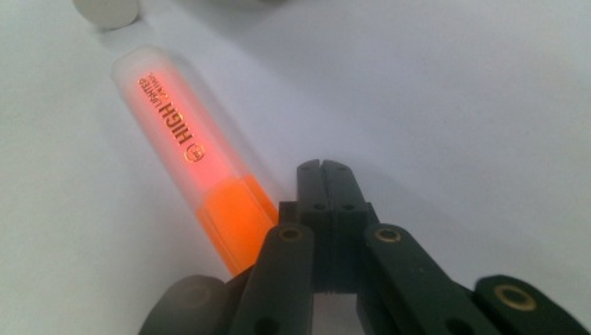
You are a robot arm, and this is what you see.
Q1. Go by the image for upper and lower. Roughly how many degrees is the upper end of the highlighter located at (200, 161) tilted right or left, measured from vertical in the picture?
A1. Left by 34 deg

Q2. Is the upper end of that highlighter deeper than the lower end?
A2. Yes

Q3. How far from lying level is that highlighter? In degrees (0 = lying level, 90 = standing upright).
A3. 3 deg

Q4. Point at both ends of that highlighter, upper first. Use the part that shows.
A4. (129, 53) and (264, 255)

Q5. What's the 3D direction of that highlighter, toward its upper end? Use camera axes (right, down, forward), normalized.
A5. [-0.59, -0.75, 0.28]

